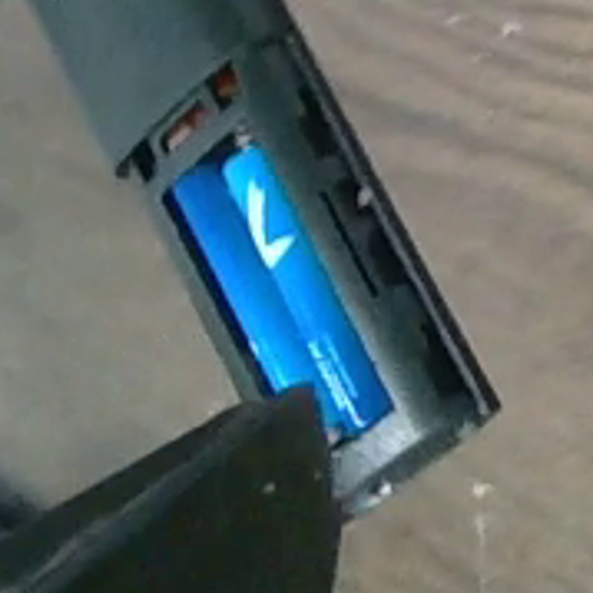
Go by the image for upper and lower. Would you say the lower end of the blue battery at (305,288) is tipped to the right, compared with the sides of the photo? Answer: Yes.
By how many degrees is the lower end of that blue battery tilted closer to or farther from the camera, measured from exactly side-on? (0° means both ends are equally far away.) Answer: 17 deg closer to the camera.
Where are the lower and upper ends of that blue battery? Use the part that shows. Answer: (372,425) and (238,150)
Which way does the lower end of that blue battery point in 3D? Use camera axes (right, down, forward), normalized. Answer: [0.41, 0.87, -0.28]
